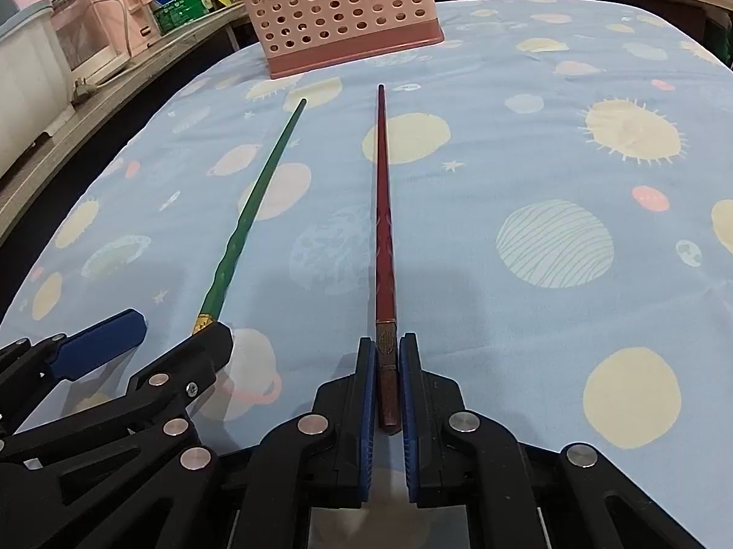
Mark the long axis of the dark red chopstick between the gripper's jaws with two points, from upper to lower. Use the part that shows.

x=380, y=84 and x=389, y=434

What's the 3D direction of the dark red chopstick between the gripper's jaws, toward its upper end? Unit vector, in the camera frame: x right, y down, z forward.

[0.01, -0.77, 0.64]

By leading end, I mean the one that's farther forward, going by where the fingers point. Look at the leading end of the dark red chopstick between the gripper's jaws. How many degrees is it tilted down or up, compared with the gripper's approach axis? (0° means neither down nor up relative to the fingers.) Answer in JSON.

{"direction": "up", "degrees": 33}

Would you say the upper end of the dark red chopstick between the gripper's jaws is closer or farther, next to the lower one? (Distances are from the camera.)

Farther

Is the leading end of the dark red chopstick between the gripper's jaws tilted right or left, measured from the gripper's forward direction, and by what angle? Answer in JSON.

{"direction": "left", "degrees": 2}

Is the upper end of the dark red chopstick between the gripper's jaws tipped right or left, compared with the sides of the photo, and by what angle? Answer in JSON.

{"direction": "left", "degrees": 2}

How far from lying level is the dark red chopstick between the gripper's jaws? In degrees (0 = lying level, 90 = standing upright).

1 deg

